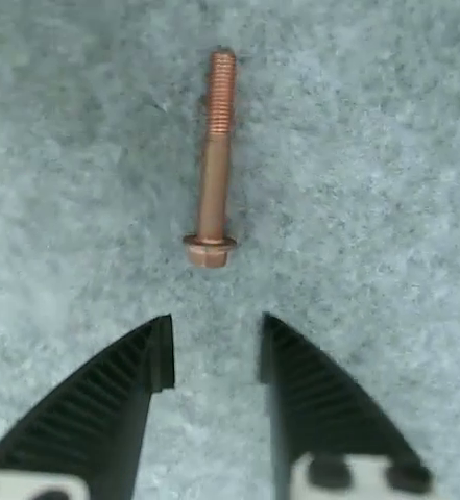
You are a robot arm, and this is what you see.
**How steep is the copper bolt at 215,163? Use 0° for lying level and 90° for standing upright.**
3°.

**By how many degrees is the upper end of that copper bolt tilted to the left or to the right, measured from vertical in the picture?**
4° to the right.

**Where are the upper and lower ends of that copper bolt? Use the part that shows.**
224,49 and 208,267

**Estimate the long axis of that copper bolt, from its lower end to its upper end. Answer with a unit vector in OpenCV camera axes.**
[0.08, -0.96, -0.26]

